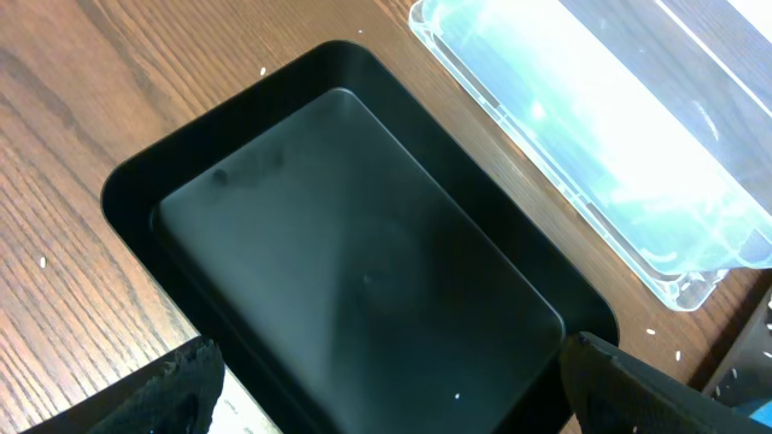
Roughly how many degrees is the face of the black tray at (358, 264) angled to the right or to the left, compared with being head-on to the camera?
7° right
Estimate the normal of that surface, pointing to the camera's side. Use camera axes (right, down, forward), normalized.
[0.18, -0.29, -0.94]
